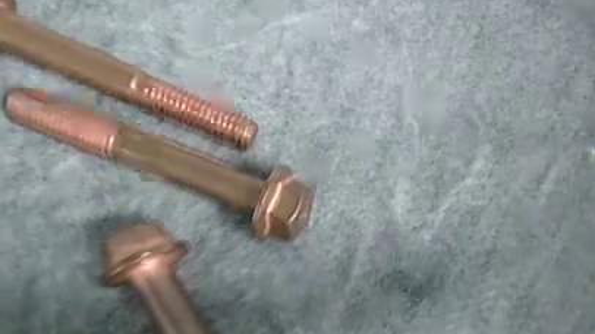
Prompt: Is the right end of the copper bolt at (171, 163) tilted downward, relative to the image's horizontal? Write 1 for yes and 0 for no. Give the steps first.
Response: Ends: right (310, 217); left (5, 99)
Result: 1

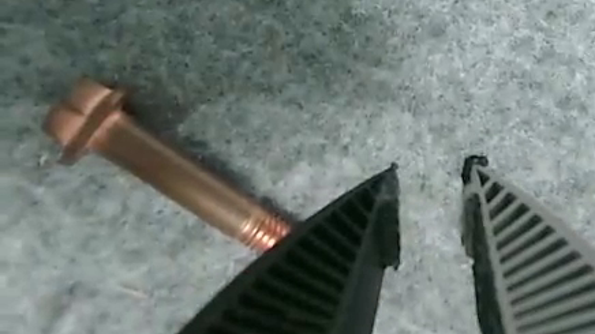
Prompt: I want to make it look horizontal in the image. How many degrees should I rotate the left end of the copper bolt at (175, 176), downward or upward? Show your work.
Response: Ends: left (57, 101); right (281, 243)
Result: turn it 32 deg downward

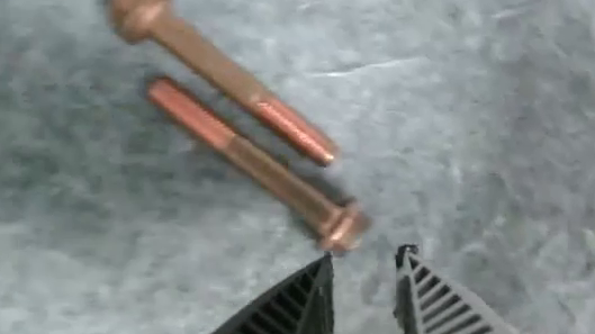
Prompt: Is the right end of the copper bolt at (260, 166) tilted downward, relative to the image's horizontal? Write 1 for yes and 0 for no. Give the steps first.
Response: Ends: right (358, 242); left (152, 82)
Result: 1

